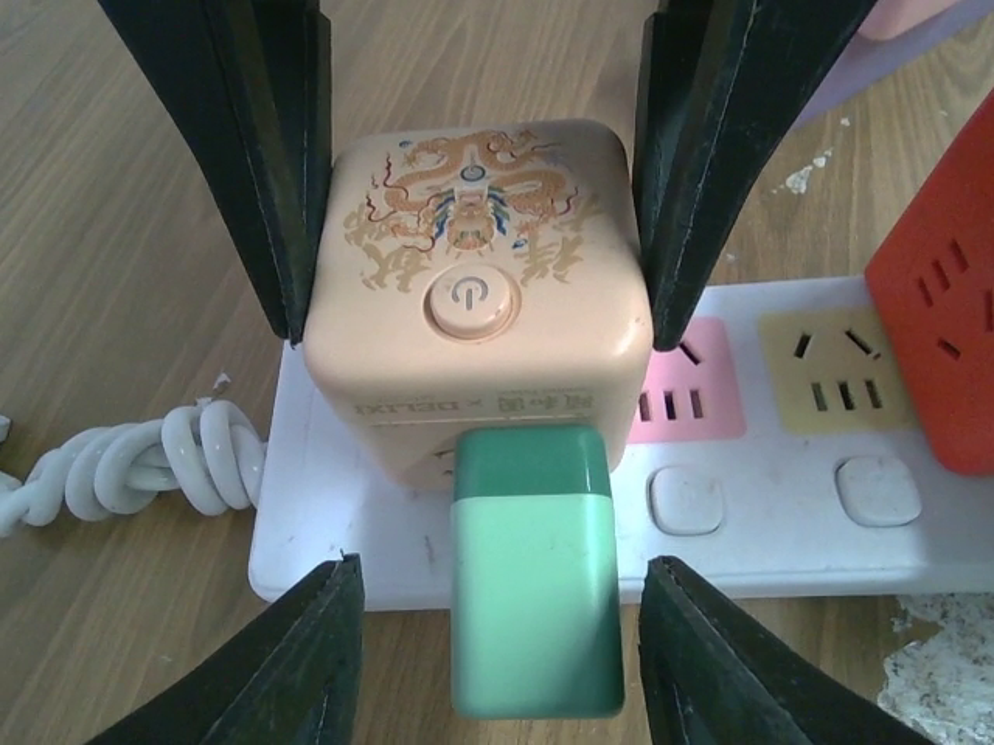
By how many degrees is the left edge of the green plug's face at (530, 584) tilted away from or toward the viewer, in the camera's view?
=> away from the viewer by 3 degrees
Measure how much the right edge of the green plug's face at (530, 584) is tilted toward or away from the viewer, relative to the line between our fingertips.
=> toward the viewer by 5 degrees
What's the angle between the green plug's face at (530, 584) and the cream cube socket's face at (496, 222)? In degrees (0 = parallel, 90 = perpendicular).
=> 2 degrees
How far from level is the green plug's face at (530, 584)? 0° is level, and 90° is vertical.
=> 2 degrees
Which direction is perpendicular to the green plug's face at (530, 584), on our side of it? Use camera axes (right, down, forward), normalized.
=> (-0.10, -0.43, -0.90)
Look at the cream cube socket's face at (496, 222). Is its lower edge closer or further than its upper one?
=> closer
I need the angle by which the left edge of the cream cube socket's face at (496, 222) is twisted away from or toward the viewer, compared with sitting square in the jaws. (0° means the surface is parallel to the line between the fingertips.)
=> away from the viewer by 4 degrees
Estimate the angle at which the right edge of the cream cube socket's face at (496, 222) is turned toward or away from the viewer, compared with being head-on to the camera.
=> toward the viewer by 7 degrees
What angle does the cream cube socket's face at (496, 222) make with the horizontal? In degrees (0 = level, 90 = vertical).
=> 1 degree
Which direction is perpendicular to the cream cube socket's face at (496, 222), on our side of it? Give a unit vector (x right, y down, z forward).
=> (-0.09, -0.46, -0.88)
